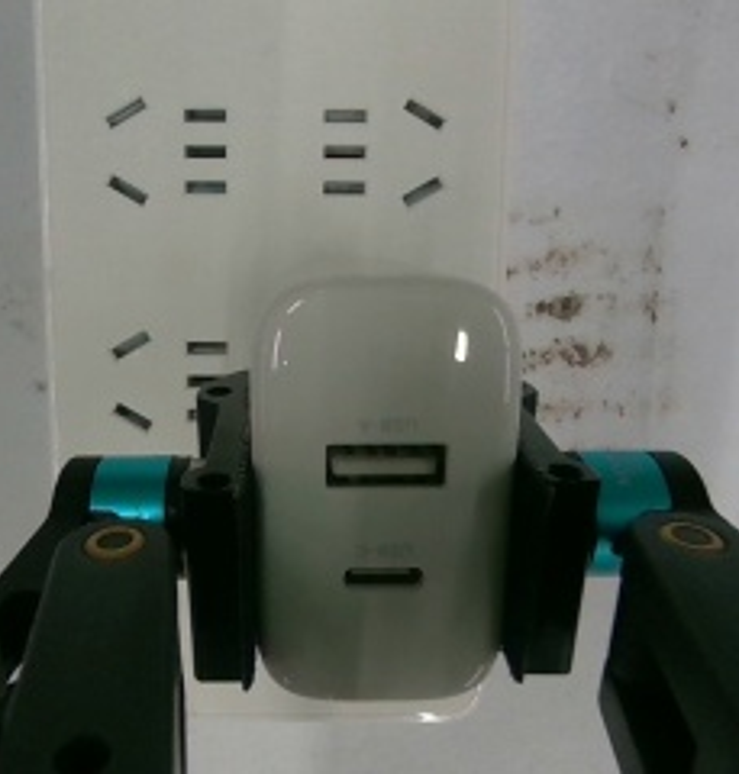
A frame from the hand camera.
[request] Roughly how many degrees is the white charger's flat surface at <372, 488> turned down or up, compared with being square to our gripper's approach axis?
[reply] 9° up
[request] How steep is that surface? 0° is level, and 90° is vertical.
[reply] 2°
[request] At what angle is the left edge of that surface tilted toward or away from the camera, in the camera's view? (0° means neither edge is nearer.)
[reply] 6° toward the camera
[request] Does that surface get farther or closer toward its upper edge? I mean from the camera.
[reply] Closer
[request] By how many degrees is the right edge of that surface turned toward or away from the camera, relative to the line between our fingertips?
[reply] 2° toward the camera
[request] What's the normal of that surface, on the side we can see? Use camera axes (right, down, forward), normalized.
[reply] x=0.09, y=0.15, z=-0.98
